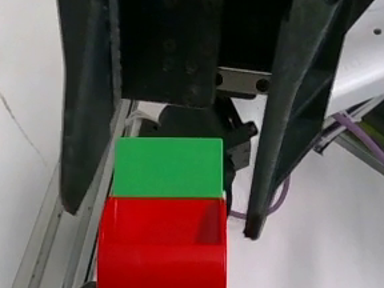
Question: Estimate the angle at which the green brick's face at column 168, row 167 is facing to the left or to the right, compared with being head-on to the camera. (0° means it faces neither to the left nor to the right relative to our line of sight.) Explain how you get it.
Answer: Normal (right, down, forward): [0.00, -0.56, -0.83]
Result: to the left by 2 degrees

